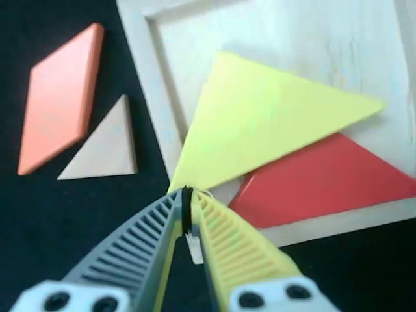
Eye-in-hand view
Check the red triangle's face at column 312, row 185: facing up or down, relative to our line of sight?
down

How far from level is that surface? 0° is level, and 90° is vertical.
3°

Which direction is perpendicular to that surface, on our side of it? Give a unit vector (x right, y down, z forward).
x=0.01, y=0.19, z=-0.98

